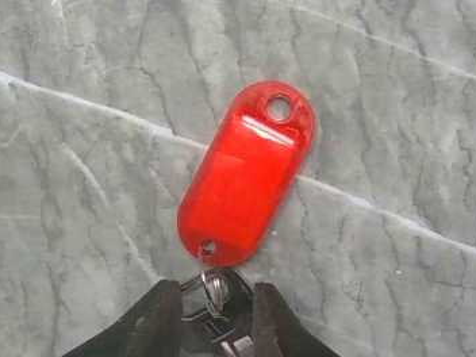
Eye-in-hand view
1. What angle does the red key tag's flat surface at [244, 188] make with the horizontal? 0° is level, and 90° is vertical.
3 degrees
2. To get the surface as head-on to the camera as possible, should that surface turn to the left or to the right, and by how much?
turn it 3 degrees to the right
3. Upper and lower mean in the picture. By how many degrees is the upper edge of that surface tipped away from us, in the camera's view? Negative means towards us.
-4
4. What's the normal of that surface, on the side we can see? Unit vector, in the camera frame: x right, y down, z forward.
[-0.07, 0.05, -1.00]
